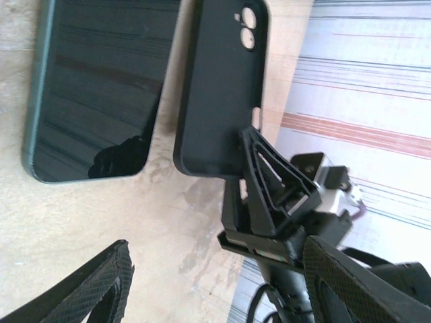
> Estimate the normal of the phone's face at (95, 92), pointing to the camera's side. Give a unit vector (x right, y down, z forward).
x=0.84, y=0.28, z=-0.46
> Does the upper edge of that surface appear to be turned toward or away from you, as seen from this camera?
toward
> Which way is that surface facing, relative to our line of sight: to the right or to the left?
right
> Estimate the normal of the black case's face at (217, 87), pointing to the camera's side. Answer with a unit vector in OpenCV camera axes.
x=0.66, y=0.08, z=-0.74
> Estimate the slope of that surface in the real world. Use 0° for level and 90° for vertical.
23 degrees
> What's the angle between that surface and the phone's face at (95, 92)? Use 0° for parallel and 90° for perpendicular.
23 degrees
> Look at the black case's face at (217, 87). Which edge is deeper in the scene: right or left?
right
